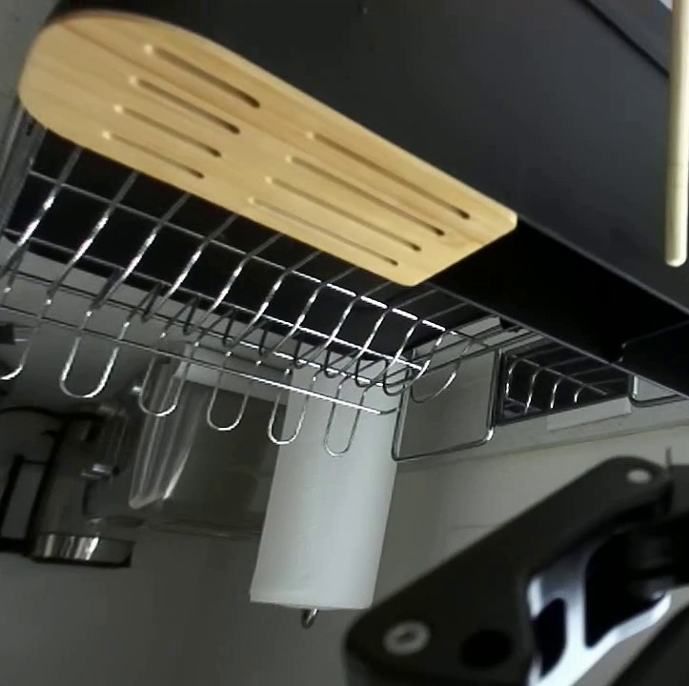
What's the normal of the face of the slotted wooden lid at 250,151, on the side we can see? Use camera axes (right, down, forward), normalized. (-0.20, 0.90, -0.38)
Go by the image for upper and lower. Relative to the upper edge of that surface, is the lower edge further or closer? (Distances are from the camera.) Further
